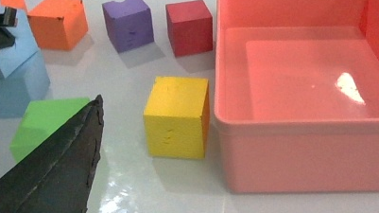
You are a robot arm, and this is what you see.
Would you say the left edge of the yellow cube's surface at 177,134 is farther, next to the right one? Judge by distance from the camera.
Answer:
yes
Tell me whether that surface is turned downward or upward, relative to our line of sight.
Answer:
down
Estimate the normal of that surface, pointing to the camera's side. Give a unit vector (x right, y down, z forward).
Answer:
(-0.17, 0.68, -0.71)
